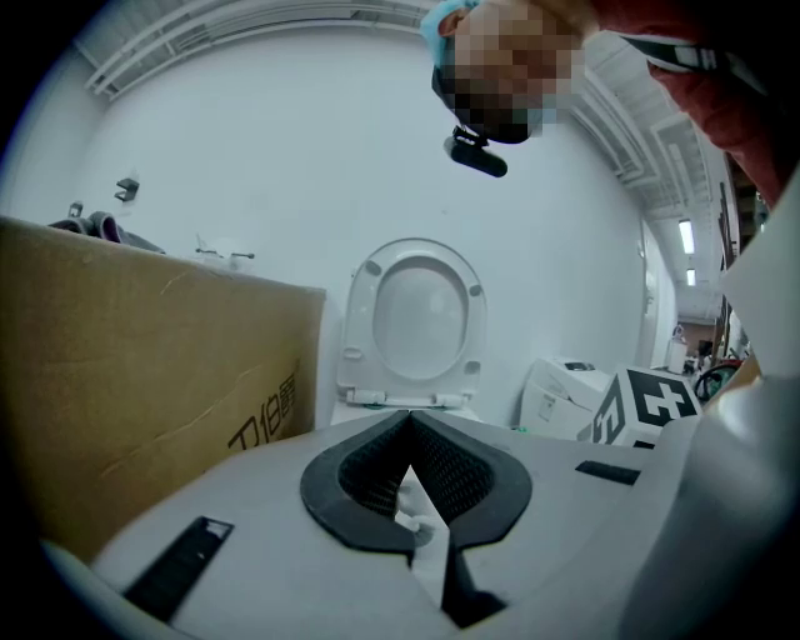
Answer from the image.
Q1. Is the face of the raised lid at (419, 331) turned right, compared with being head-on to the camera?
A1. yep

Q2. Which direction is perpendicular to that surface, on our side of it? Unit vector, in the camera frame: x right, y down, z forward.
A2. x=0.18, y=-0.05, z=-0.98

